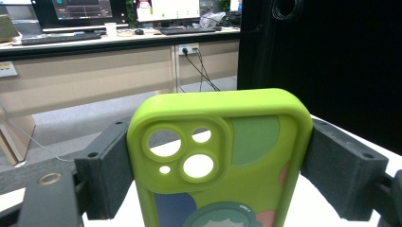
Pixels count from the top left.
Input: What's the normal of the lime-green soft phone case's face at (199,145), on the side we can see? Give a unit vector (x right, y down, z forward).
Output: [0.10, 0.37, -0.92]
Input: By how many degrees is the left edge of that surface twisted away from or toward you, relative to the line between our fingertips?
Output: 5 degrees toward
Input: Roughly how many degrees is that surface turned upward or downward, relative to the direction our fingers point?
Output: 5 degrees down
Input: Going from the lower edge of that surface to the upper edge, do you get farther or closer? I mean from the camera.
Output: closer
